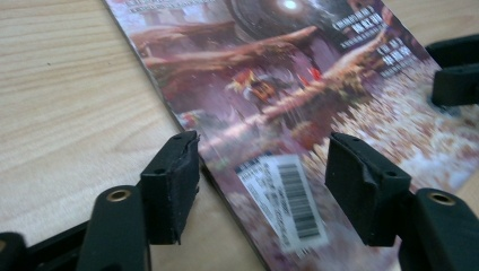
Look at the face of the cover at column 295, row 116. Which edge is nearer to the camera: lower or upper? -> Lower
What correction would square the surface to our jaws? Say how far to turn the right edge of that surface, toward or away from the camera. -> Turn it 10° toward the camera
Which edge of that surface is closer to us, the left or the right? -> Left
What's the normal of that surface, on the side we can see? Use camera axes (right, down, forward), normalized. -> [0.17, -0.47, -0.87]
